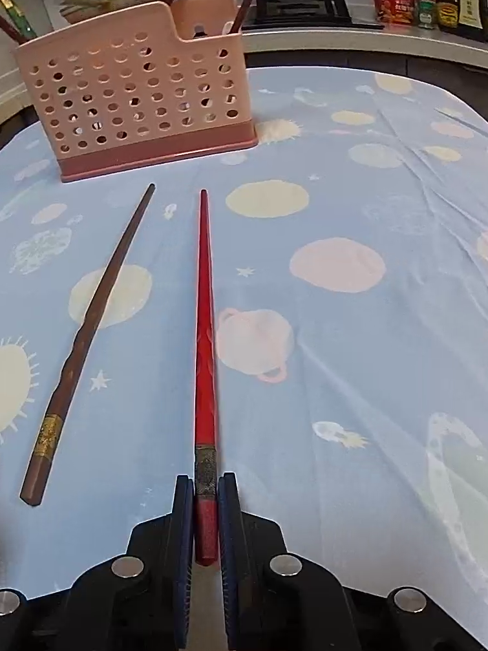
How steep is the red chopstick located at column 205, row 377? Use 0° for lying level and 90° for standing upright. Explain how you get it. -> Ends: lower column 206, row 565; upper column 204, row 189
Axis, upper to lower (right, down, forward): [0.07, 0.68, -0.73]
Up: [-0.11, -0.67, -0.73]
Result: 4°
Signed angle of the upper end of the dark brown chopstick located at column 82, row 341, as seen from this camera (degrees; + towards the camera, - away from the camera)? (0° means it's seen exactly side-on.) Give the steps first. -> Ends: upper column 153, row 184; lower column 27, row 504
Axis, lower to upper (right, down, forward): [0.06, -0.73, 0.68]
Result: -44
